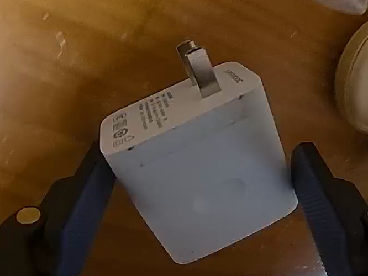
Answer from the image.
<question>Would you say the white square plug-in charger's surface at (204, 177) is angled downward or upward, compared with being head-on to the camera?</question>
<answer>Down</answer>
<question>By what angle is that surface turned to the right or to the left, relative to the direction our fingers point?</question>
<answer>11° right</answer>
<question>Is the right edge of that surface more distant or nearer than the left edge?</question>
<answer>More distant</answer>
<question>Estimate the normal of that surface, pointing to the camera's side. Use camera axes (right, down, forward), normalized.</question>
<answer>(0.16, 0.45, -0.88)</answer>
